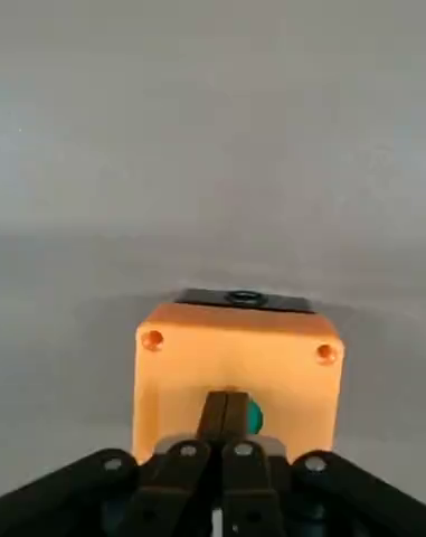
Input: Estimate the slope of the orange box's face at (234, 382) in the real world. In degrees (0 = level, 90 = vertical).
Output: 5°
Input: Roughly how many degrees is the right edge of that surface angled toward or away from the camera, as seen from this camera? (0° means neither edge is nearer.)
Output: toward the camera by 1°
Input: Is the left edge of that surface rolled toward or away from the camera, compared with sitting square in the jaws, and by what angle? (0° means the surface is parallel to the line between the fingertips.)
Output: toward the camera by 2°
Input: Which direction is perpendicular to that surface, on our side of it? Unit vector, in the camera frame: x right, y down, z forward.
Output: x=-0.06, y=0.05, z=-1.00
